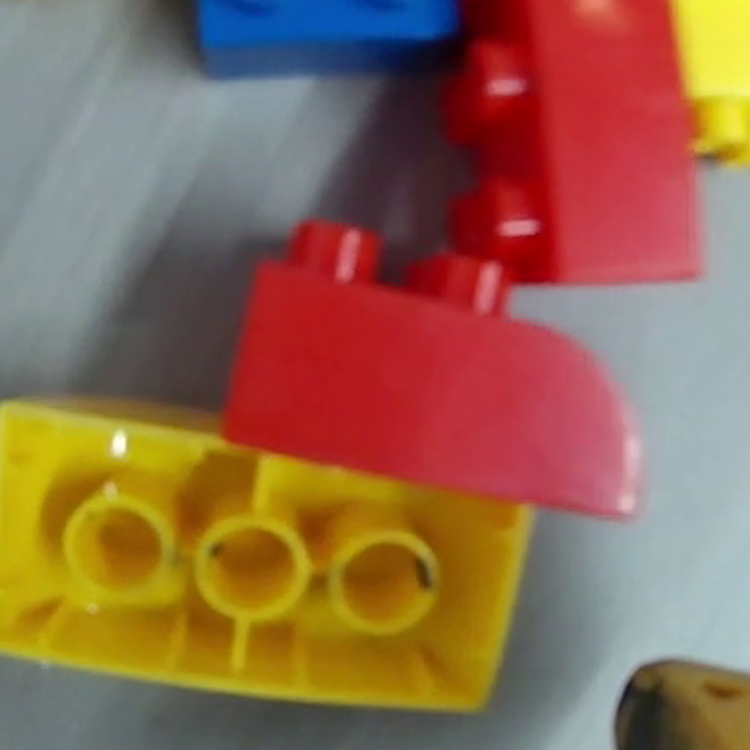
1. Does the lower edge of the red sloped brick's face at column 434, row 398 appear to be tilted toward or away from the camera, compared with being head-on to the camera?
Away.
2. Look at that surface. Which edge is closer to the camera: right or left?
Left.
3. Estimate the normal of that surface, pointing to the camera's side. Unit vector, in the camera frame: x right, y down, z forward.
x=0.12, y=0.15, z=-0.98
